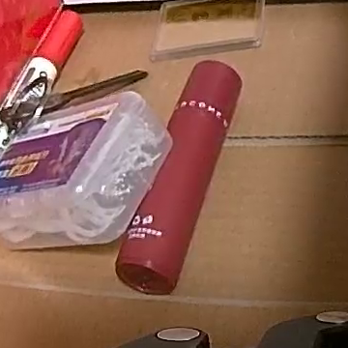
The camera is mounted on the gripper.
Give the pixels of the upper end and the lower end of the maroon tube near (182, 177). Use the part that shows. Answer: (226, 64) and (142, 292)
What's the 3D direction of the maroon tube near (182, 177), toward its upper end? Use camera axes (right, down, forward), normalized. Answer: [0.29, -0.73, 0.62]
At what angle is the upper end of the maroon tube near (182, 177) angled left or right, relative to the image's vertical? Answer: right by 20°
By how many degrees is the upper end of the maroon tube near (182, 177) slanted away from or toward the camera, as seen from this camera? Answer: away by 40°
